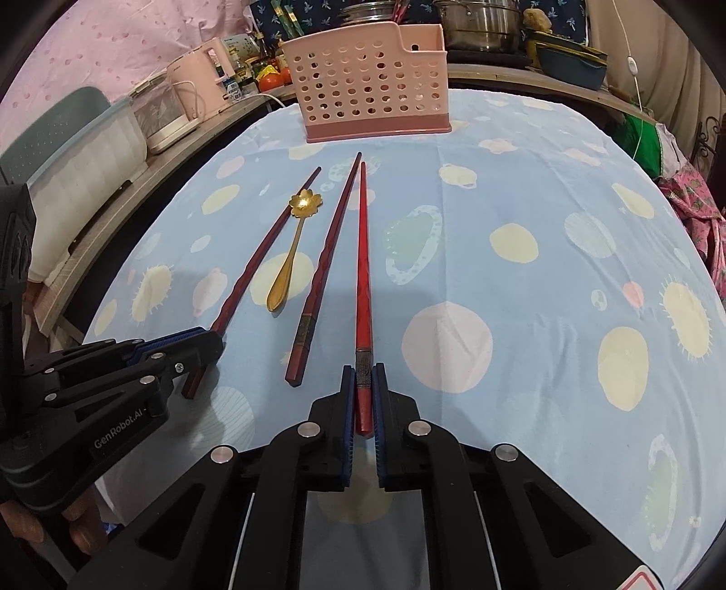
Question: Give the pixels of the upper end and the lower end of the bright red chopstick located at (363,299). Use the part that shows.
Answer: (363,162) and (364,436)

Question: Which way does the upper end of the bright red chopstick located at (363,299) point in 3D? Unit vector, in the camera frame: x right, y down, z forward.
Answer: x=0.00, y=-0.77, z=0.64

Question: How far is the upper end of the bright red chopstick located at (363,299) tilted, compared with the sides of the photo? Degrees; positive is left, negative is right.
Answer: 0

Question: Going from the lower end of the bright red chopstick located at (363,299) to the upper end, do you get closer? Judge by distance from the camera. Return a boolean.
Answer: false

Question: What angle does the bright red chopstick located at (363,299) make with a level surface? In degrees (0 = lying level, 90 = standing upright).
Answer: 3°

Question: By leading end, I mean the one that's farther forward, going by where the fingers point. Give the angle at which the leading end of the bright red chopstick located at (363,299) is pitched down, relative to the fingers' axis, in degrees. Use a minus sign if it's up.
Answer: -37

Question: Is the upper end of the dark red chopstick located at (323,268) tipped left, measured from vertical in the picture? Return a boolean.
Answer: false

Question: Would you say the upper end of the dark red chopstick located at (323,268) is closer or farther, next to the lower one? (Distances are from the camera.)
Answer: farther

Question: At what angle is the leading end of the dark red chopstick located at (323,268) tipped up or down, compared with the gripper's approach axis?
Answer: 41° up

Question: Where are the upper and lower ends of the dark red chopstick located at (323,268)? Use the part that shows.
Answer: (360,152) and (292,386)

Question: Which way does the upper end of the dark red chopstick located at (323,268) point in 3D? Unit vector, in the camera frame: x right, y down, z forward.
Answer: x=0.13, y=-0.80, z=0.58

